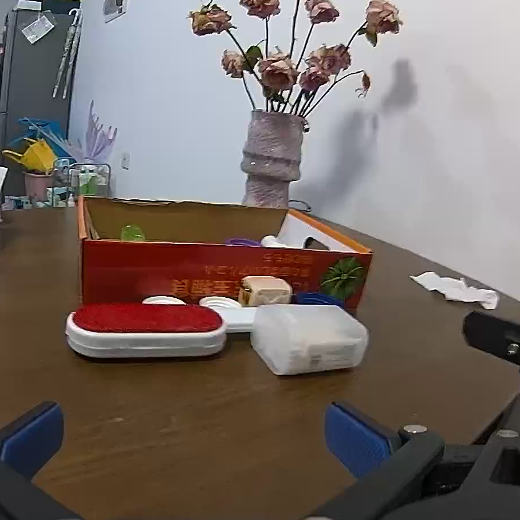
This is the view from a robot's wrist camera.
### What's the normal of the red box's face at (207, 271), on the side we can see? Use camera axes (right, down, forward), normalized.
x=0.39, y=0.35, z=-0.85

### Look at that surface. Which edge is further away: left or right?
right

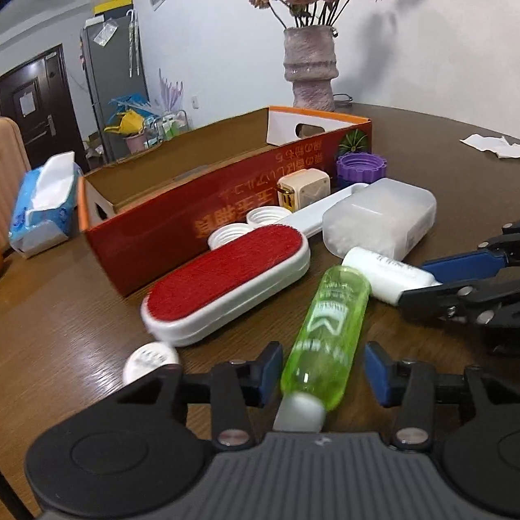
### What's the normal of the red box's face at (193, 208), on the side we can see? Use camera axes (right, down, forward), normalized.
x=0.54, y=0.47, z=-0.70

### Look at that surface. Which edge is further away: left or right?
right

